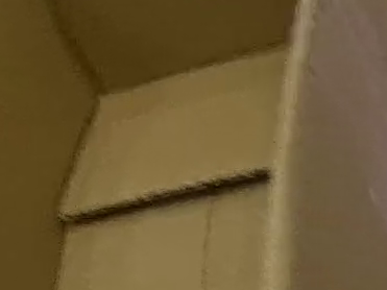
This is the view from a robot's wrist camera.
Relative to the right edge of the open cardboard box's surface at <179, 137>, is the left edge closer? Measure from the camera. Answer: nope
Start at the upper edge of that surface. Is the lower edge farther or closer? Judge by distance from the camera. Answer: closer
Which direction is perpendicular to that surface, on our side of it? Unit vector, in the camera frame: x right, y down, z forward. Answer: x=-0.42, y=-0.62, z=-0.66
